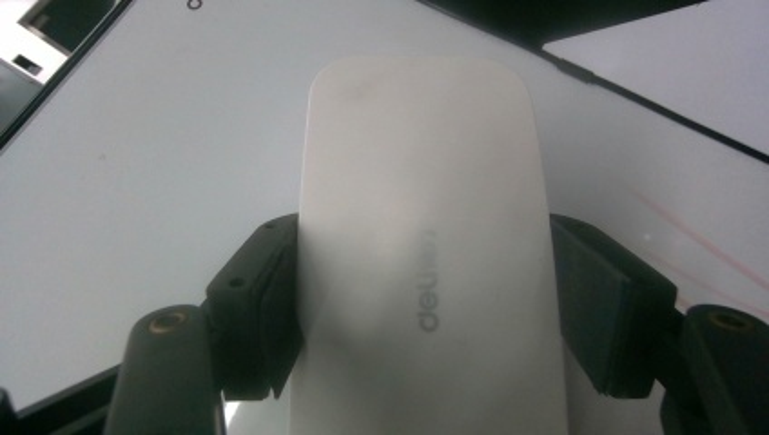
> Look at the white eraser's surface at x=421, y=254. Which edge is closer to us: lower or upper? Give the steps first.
Normal (right, down, forward): (0.01, -0.27, -0.96)
Result: Lower.
